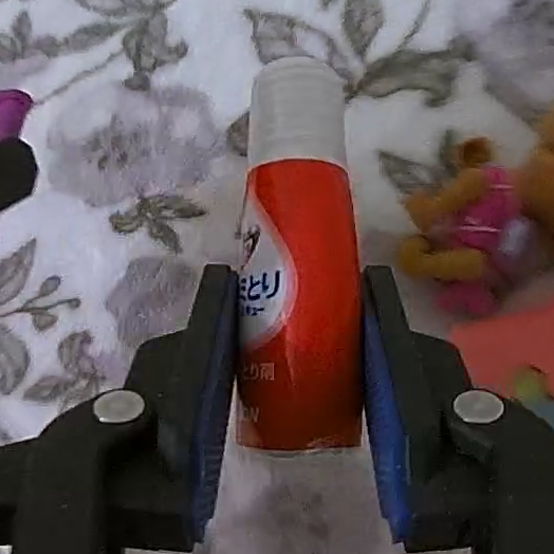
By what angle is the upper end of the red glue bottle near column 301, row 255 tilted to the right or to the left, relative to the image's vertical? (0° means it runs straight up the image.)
Left by 1 deg
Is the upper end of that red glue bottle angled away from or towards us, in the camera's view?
Away
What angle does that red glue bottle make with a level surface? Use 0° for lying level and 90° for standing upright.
0 deg
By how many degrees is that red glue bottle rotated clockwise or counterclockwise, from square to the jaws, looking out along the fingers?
CCW by 1 deg
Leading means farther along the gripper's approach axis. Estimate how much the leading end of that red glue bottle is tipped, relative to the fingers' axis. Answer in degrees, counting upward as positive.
46
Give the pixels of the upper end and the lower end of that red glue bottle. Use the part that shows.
column 296, row 57 and column 305, row 451
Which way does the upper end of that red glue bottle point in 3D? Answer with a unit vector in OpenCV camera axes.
[-0.01, -0.97, 0.25]
